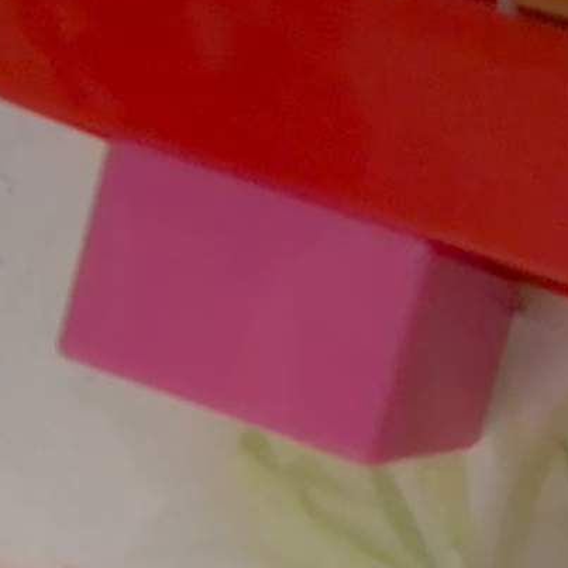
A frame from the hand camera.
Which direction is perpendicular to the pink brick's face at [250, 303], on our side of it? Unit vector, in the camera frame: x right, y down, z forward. [-0.45, -0.02, -0.89]
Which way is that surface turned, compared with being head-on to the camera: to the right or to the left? Left
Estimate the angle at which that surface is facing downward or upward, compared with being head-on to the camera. 0°
